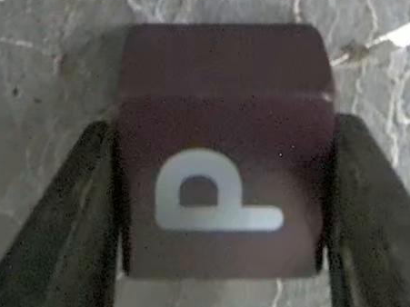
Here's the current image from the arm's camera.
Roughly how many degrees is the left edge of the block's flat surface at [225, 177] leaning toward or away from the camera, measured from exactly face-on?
2° toward the camera.
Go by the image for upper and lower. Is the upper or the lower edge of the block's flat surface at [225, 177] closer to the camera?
The upper edge.
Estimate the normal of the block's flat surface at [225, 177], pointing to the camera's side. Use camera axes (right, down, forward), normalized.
[0.00, 0.64, -0.77]
